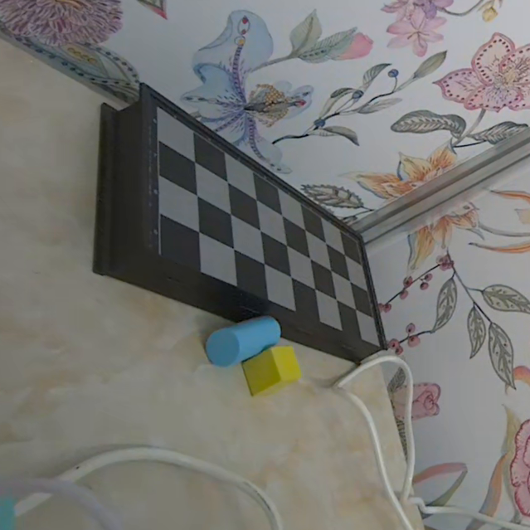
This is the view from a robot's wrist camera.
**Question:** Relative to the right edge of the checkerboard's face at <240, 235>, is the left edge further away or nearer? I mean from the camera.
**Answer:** nearer

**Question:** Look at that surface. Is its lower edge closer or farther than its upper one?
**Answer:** closer

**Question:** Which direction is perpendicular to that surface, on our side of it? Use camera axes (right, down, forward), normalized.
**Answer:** x=0.76, y=-0.42, z=-0.49

